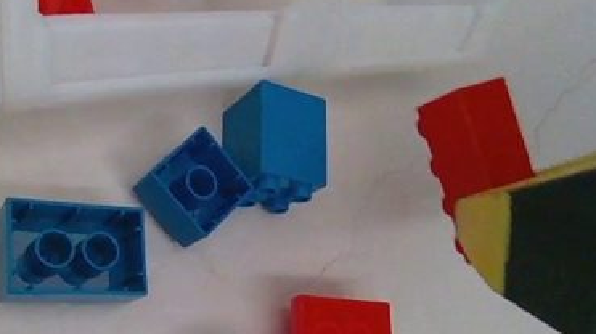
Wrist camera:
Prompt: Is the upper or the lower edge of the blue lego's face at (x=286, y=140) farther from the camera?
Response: Upper.

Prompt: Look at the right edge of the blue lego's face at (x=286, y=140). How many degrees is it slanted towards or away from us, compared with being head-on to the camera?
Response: 38° away.

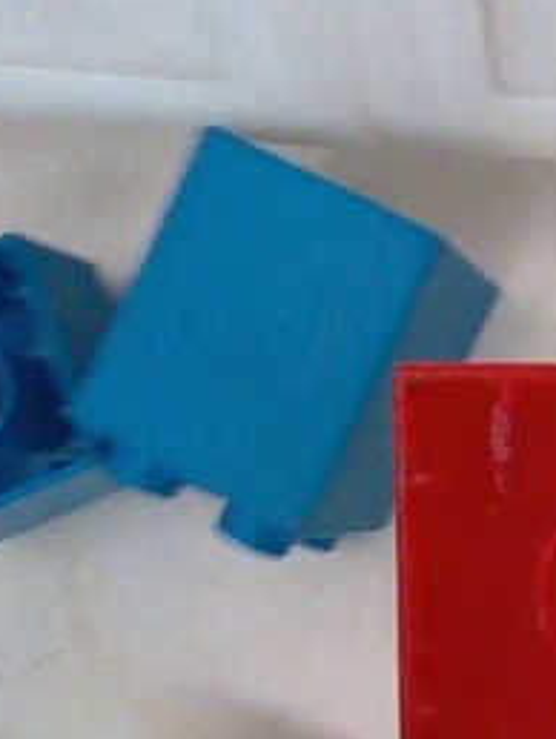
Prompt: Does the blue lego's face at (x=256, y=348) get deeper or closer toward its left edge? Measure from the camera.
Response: Deeper.

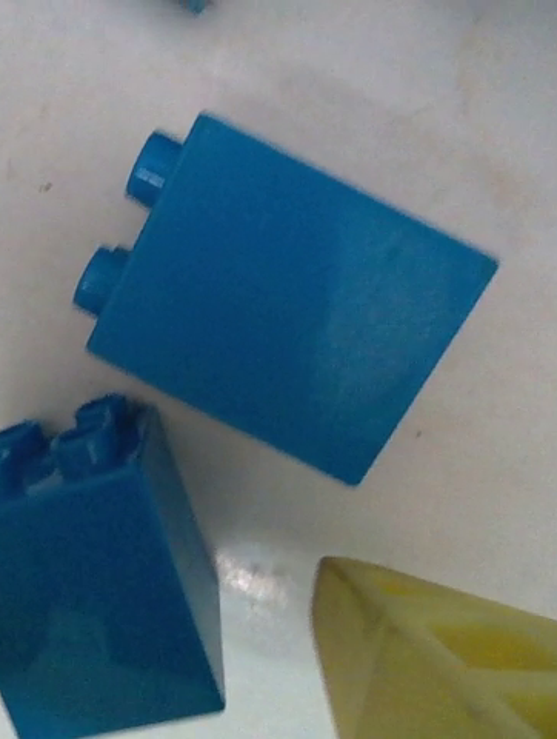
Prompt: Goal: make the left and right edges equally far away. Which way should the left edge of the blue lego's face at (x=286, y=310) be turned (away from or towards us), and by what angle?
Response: Turn it 7° away from us.

